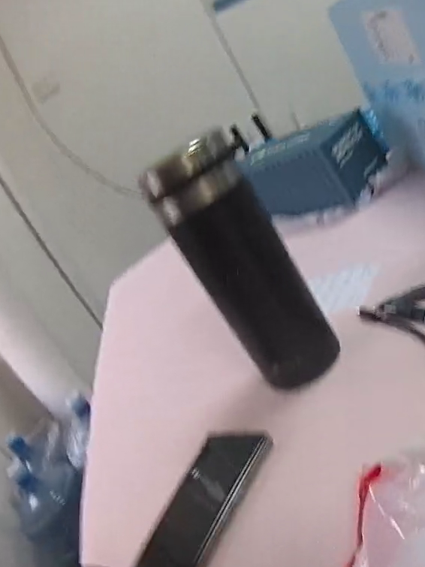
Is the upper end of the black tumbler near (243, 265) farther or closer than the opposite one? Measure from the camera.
Closer
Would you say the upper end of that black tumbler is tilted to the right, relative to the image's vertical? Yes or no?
No
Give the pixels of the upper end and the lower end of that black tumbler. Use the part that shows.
(178, 147) and (312, 382)
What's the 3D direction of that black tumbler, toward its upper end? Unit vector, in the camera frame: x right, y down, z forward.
[-0.51, -0.81, -0.28]
